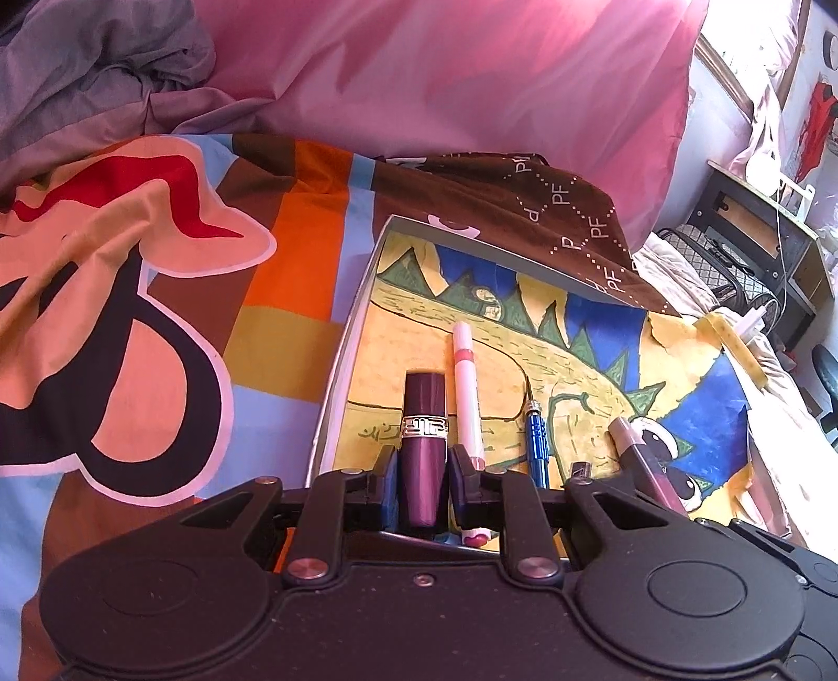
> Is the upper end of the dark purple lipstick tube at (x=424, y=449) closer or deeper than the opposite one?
deeper
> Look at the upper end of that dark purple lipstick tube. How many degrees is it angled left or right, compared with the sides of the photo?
right by 4°
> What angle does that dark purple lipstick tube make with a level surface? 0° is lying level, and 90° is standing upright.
7°
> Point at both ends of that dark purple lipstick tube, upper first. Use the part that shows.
(x=429, y=371) and (x=419, y=527)
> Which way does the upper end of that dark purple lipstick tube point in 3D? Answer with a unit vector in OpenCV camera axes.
x=0.06, y=-0.74, z=0.67
